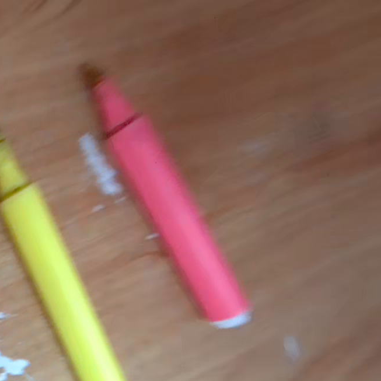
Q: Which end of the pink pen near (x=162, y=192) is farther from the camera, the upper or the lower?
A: Lower.
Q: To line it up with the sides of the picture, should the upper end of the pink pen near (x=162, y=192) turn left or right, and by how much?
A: Turn it 29° right.
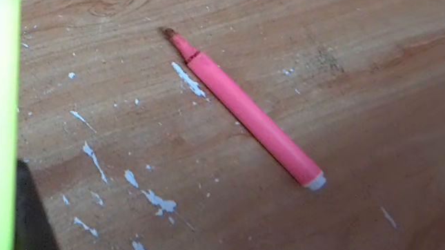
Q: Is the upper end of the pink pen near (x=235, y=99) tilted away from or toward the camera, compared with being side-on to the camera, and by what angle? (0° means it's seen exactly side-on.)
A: 5° toward.
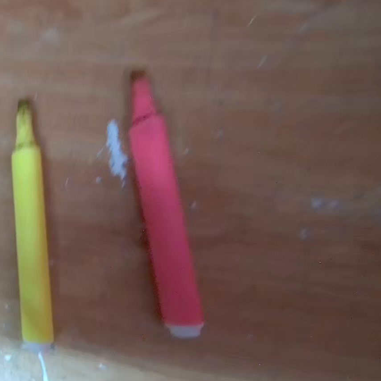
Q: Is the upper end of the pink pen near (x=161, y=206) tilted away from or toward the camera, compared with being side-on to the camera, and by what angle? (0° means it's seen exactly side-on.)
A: 4° away.
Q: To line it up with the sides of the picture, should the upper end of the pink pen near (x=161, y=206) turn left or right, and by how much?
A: Turn it 11° right.
